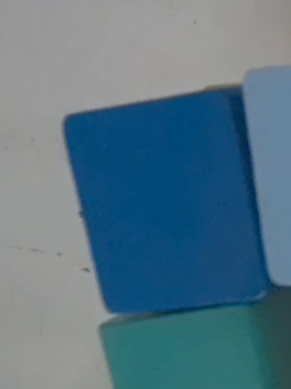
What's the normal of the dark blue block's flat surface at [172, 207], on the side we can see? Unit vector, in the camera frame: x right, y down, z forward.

[-0.64, 0.19, -0.74]

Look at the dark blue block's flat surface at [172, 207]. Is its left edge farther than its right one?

yep

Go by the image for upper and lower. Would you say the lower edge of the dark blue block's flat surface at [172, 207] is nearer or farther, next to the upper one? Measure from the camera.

farther

